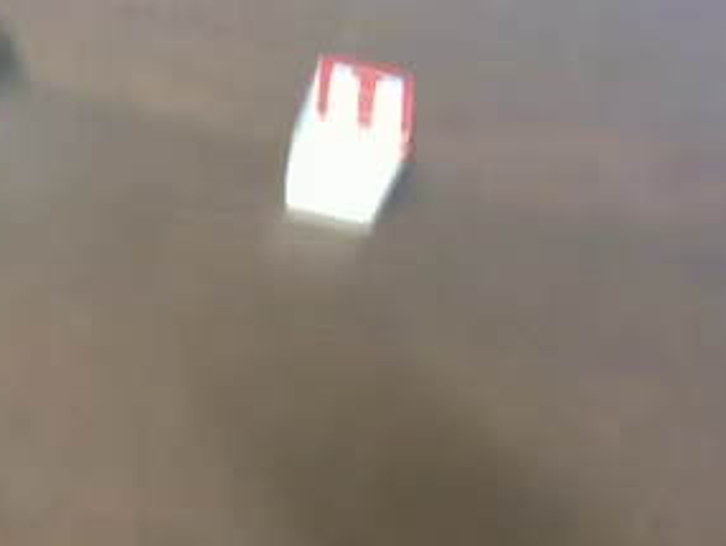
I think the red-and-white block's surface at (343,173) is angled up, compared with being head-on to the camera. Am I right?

No.

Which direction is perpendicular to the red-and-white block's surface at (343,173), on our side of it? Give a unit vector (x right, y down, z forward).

x=-0.08, y=0.74, z=-0.67

